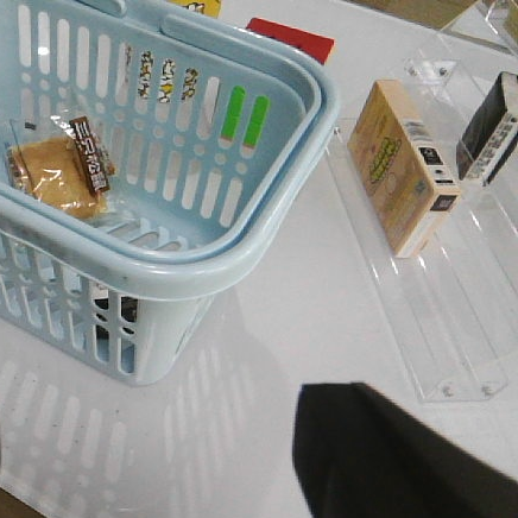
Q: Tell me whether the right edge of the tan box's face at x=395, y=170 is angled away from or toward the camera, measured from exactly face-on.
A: Toward.
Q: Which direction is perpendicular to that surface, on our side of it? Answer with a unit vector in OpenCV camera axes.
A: (-0.95, 0.00, -0.30)
